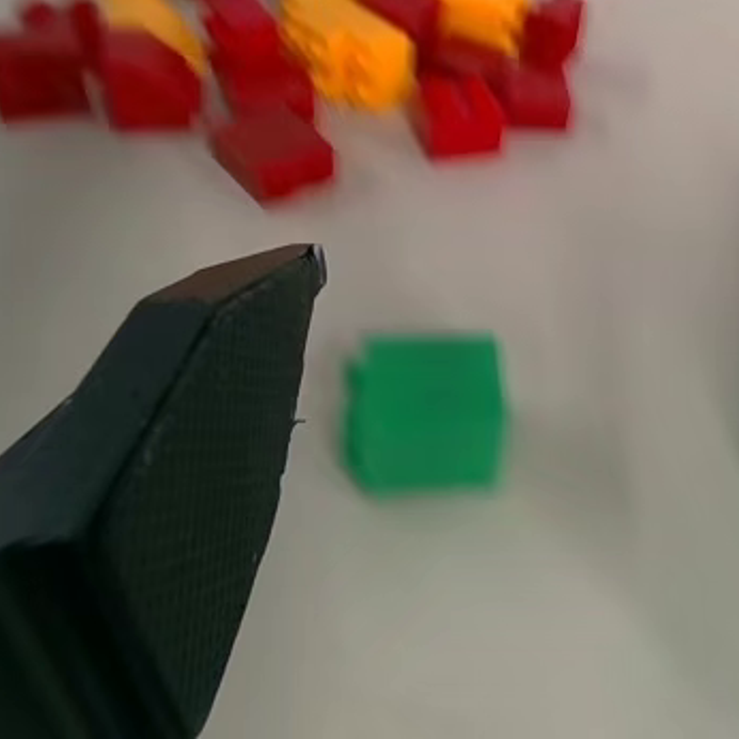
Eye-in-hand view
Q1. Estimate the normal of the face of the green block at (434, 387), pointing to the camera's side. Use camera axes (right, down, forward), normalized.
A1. x=-0.03, y=-0.45, z=-0.89

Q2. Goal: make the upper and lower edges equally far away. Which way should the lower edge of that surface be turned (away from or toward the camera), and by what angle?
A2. Turn it 25 degrees away from the camera

